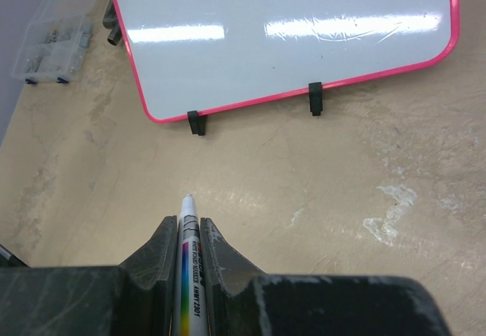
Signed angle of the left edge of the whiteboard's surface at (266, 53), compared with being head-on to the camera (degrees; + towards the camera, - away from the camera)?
-14
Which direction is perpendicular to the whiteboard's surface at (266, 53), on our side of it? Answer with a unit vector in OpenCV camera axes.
x=-0.30, y=0.30, z=-0.91
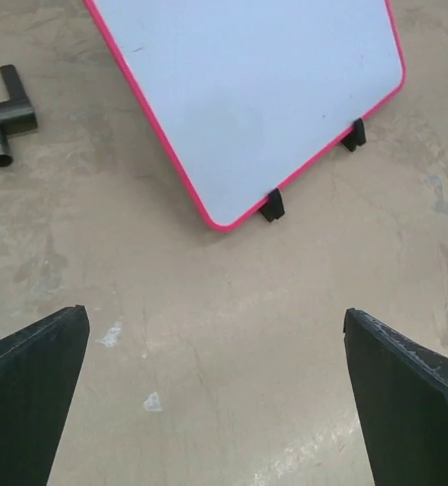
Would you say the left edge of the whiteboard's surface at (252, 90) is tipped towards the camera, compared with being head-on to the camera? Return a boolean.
True
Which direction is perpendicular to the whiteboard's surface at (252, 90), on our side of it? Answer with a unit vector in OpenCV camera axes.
x=0.57, y=0.13, z=-0.82
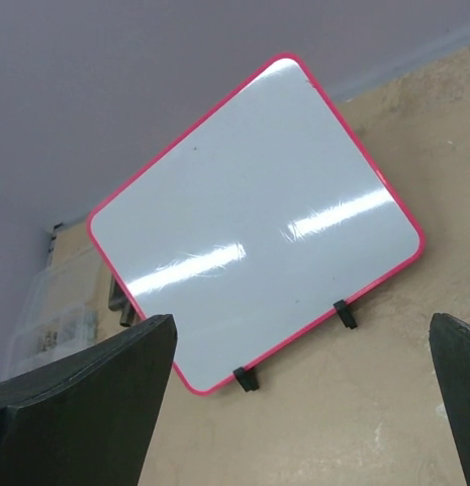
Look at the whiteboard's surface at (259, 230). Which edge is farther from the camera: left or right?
Left.
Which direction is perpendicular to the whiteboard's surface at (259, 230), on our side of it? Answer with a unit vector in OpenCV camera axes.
x=-0.37, y=0.08, z=-0.93
